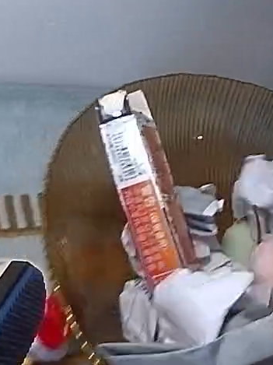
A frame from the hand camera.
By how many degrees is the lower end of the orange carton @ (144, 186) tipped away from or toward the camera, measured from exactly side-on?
17 degrees toward

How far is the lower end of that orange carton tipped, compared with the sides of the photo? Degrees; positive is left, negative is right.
-17

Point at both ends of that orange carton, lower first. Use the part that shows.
(173, 280) and (117, 91)

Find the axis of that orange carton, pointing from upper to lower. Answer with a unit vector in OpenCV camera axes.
(0.27, 0.92, -0.30)

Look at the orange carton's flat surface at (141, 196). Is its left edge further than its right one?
yep

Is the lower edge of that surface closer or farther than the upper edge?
closer

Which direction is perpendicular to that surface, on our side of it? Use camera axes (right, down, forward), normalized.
(-0.19, -0.26, -0.95)

